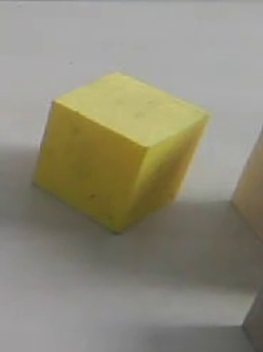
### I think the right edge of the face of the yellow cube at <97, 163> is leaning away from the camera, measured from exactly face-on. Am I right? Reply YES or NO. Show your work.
Normal (right, down, forward): (-0.54, 0.36, -0.76)
Result: NO

